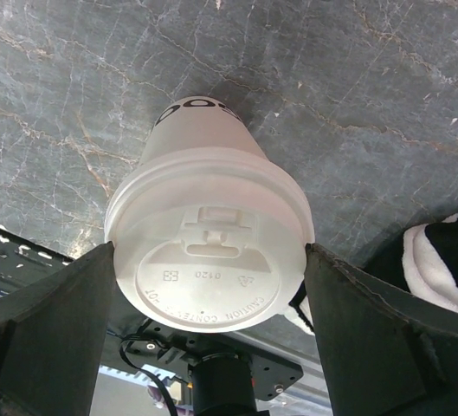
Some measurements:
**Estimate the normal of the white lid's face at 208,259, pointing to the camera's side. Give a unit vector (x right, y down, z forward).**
x=0.04, y=0.61, z=-0.79

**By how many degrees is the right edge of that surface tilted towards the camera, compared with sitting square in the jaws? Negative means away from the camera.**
-1

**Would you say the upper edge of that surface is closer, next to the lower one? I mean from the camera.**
yep

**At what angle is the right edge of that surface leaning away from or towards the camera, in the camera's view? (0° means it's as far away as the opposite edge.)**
0 degrees

